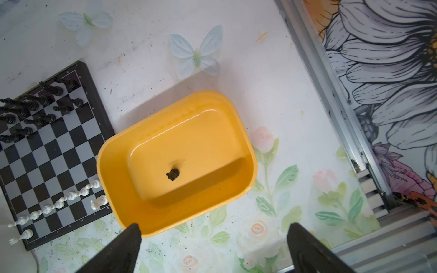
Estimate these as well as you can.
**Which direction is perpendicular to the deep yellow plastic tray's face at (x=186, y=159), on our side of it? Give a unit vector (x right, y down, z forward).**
x=-0.06, y=0.00, z=-1.00

